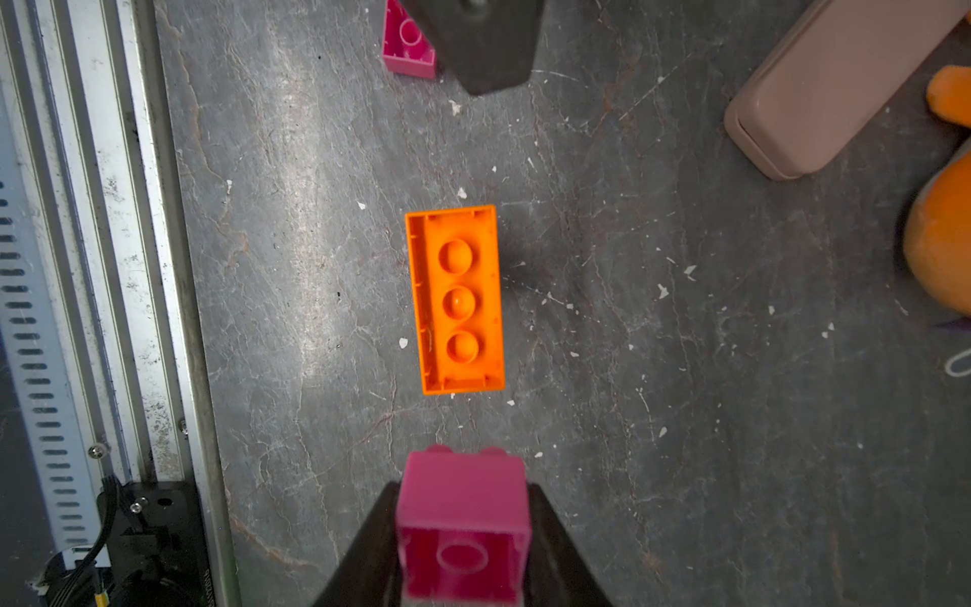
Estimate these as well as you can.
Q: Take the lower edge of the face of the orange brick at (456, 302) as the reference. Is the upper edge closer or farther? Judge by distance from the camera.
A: Closer.
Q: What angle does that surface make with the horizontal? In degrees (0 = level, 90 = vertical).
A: 4 degrees.
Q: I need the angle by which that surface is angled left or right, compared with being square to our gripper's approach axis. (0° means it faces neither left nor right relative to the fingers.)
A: 2 degrees left.
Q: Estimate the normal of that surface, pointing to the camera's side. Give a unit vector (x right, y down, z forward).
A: (0.01, 0.20, -0.98)
